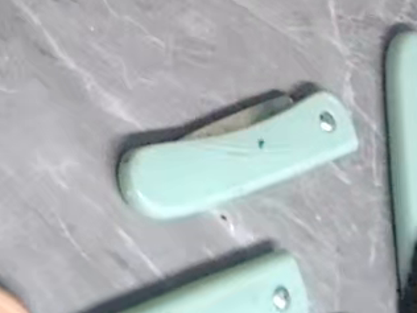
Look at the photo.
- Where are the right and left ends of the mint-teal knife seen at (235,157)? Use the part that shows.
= (350,113) and (123,199)
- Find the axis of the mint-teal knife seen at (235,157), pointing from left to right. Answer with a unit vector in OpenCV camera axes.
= x=0.80, y=-0.29, z=0.53
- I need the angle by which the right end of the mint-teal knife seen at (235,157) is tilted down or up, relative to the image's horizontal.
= Up by 21 deg
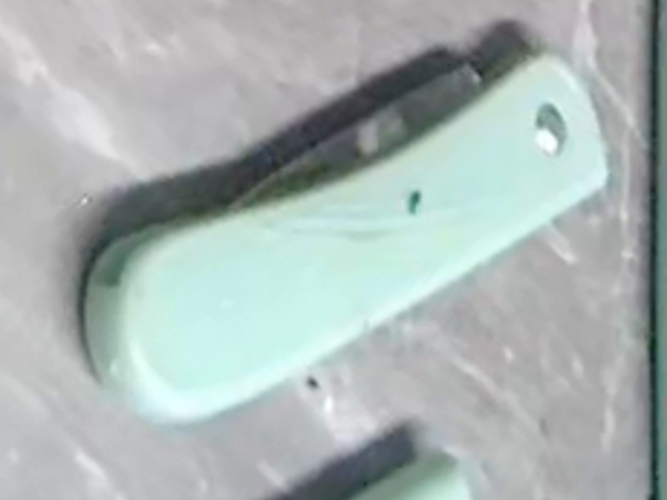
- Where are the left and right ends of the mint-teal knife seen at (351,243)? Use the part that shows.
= (99,383) and (594,108)
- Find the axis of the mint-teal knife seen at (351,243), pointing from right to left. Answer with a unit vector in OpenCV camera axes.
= x=-0.71, y=0.34, z=-0.62
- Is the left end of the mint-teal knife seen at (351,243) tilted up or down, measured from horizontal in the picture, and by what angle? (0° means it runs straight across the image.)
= Down by 29 deg
